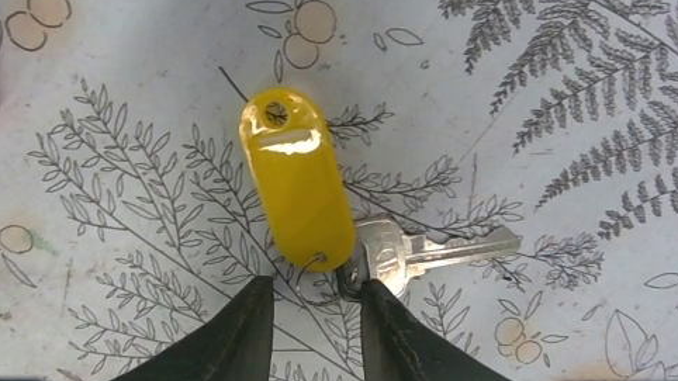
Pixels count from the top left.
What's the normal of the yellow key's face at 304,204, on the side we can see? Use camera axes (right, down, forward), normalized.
[0.08, 0.35, -0.93]
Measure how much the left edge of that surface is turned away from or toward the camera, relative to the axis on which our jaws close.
3 deg toward
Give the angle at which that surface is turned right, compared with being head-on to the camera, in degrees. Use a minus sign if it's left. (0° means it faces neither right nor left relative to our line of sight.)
1
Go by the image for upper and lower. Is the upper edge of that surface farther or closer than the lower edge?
closer
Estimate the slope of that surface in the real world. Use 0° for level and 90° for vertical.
6 deg
